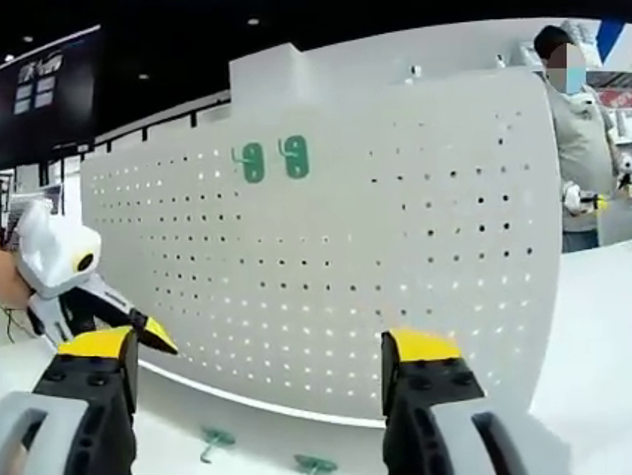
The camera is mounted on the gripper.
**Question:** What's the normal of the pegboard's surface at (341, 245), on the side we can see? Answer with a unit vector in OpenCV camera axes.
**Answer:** (-0.32, 0.13, -0.94)

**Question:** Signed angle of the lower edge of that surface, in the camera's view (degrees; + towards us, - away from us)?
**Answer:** -10

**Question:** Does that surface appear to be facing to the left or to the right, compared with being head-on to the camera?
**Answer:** Left

